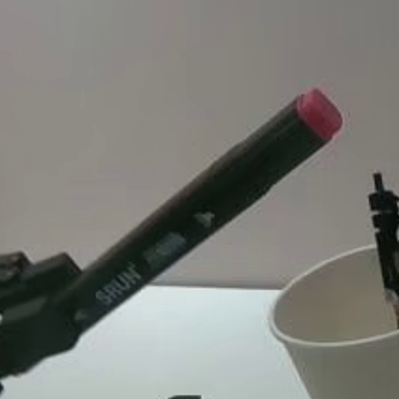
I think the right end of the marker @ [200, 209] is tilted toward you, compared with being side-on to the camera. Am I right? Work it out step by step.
Ends: right [332, 104]; left [65, 318]
Axis, left to right (right, down, forward): [0.67, -0.55, -0.50]
Result: Yes.
